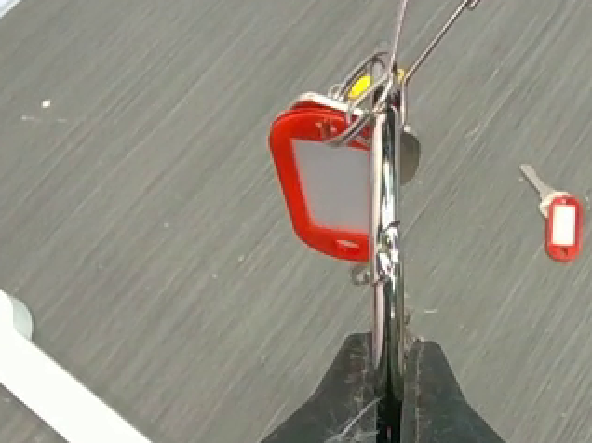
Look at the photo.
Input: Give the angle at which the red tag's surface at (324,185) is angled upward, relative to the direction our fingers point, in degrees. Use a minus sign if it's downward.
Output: -5
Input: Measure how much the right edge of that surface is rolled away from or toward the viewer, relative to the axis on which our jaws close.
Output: Toward the viewer by 15°.
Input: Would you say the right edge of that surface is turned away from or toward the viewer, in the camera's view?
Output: Toward the viewer.
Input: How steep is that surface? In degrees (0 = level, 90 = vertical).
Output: 81°.
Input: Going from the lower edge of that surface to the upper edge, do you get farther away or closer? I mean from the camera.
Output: Closer.
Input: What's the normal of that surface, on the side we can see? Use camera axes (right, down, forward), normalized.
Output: [-0.34, 0.75, -0.57]
